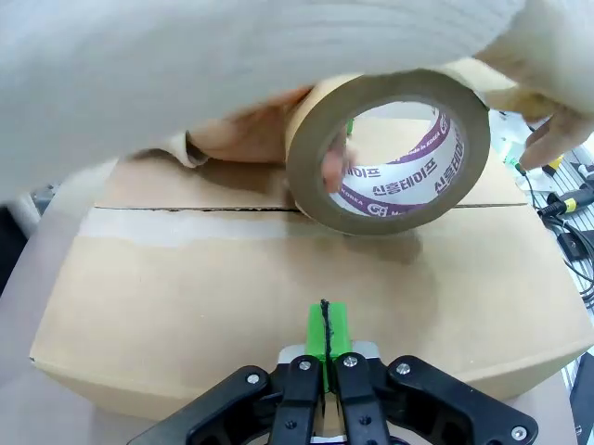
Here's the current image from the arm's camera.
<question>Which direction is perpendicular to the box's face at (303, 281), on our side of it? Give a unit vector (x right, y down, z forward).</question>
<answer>x=0.01, y=-0.69, z=-0.72</answer>
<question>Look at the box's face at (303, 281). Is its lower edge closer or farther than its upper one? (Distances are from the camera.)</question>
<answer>Closer</answer>
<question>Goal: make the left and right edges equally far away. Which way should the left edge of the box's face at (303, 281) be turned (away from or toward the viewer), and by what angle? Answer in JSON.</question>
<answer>{"turn": "away", "degrees": 2}</answer>
